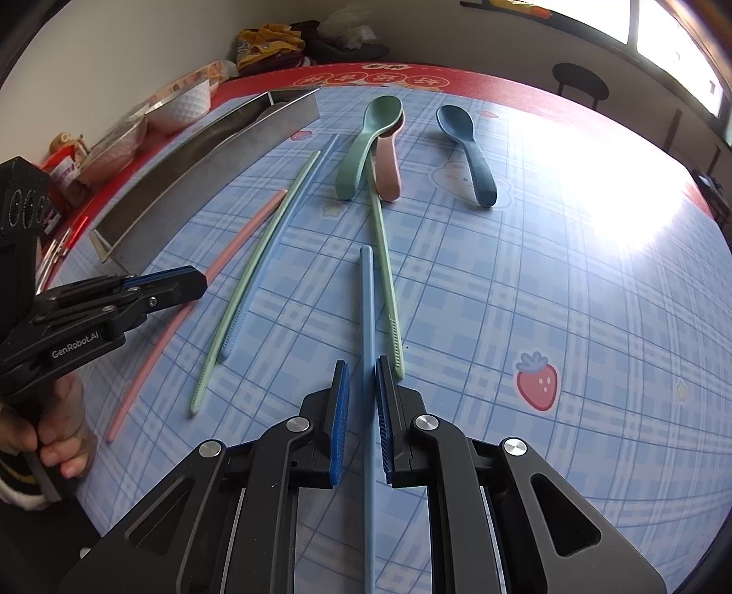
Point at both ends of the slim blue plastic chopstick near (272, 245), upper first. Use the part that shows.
(338, 134) and (221, 362)
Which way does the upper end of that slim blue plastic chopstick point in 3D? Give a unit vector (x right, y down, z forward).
x=0.22, y=-0.85, z=0.49
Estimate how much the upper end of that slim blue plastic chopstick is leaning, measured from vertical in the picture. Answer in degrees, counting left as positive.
-27
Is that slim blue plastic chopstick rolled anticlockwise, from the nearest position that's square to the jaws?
No
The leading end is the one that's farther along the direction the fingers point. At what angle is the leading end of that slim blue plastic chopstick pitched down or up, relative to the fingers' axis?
Up by 47 degrees
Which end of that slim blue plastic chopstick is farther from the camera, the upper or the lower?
Upper
